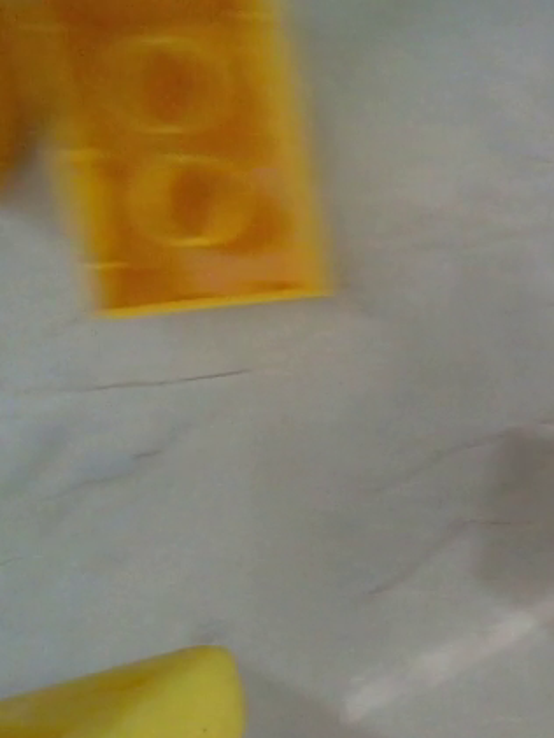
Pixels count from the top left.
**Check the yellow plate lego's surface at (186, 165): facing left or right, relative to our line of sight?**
Left.

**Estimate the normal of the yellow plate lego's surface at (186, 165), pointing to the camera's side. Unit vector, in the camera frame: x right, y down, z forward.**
(-0.23, 0.12, -0.97)

